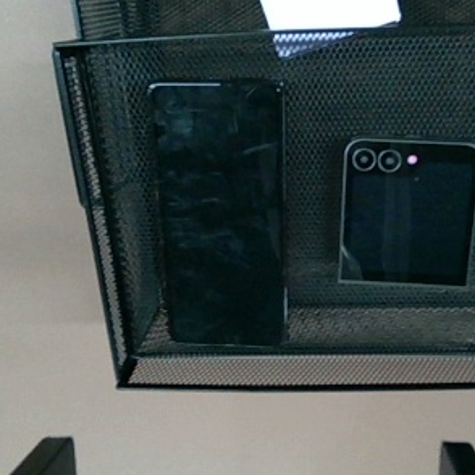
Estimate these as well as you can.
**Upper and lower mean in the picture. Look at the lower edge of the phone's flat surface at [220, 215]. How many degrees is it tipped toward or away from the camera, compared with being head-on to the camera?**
21 degrees away.

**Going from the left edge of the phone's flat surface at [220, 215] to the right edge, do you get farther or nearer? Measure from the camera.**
Nearer.

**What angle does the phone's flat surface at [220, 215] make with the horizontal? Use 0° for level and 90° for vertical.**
2 degrees.

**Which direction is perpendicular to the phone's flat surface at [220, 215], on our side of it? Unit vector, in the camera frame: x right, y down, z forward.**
(-0.18, 0.39, -0.90)

